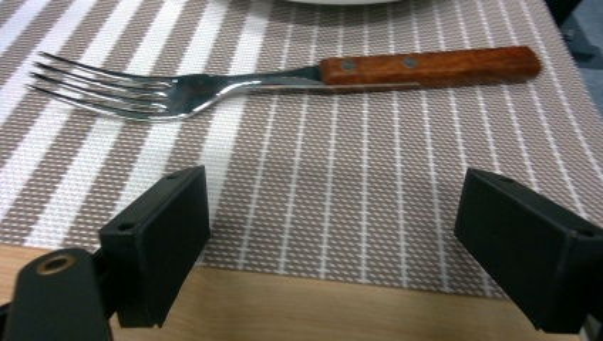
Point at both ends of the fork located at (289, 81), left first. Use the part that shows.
(34, 106) and (540, 59)
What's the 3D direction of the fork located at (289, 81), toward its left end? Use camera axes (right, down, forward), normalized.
(-0.99, 0.10, -0.02)
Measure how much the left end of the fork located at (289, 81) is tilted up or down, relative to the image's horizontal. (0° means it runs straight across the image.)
5° down
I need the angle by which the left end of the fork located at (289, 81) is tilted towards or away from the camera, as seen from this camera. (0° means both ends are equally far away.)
1° towards
